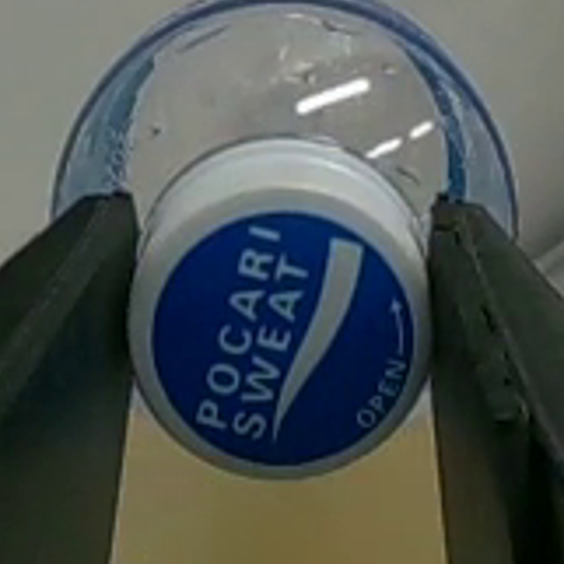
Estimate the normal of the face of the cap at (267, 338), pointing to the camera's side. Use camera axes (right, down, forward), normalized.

x=0.10, y=0.31, z=-0.94

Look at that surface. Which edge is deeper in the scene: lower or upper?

Lower.

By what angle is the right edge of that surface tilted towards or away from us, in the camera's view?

6° away.

